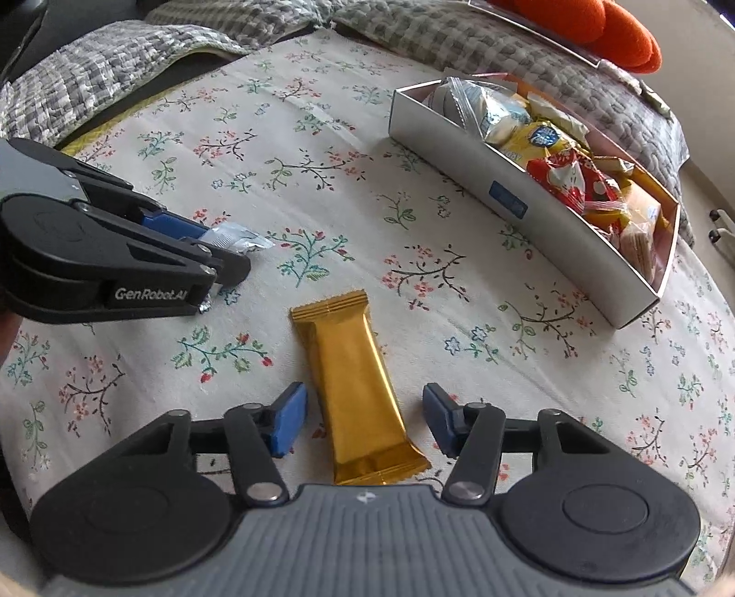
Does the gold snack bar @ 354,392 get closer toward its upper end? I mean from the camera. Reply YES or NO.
NO

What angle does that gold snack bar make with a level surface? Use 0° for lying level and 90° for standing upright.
10 degrees.

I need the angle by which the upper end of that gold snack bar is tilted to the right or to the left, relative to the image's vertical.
16 degrees left.

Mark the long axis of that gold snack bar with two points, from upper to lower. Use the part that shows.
327,297 and 382,487

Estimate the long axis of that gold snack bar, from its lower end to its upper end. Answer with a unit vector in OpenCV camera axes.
[-0.27, -0.75, 0.61]

